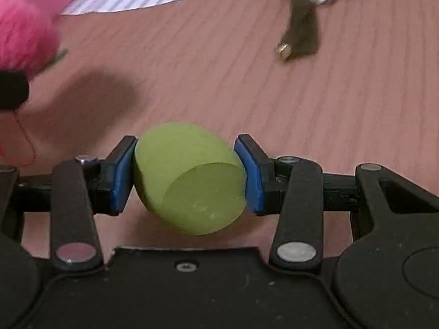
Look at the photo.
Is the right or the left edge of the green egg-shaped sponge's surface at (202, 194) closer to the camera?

Left

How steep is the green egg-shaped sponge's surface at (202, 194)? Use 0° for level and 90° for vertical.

64 degrees

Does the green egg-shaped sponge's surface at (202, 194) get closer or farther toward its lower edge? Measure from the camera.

Farther

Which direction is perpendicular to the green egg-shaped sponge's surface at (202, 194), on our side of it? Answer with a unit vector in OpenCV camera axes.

(0.37, 0.45, -0.81)

